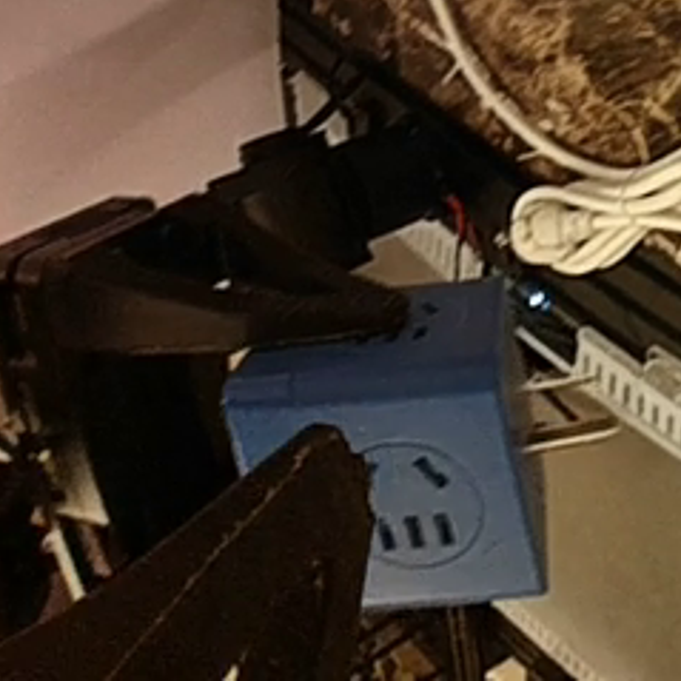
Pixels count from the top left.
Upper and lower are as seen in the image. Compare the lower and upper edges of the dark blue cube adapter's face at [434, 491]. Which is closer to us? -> Upper.
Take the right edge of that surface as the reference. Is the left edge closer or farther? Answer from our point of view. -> Farther.
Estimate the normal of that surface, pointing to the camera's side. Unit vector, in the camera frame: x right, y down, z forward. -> [-0.24, 0.37, -0.90]
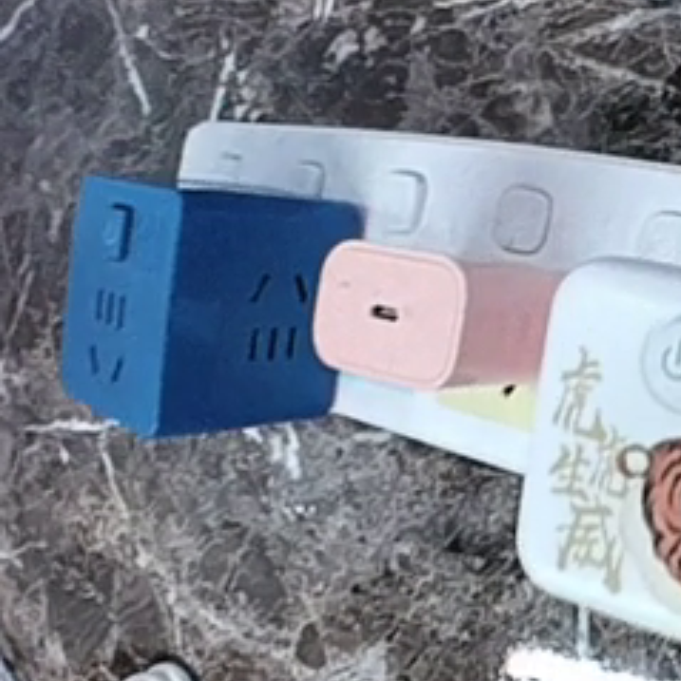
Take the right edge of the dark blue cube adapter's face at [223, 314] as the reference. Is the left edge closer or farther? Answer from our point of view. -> Closer.
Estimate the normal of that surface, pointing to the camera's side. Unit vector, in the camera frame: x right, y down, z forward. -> [0.66, 0.21, -0.72]
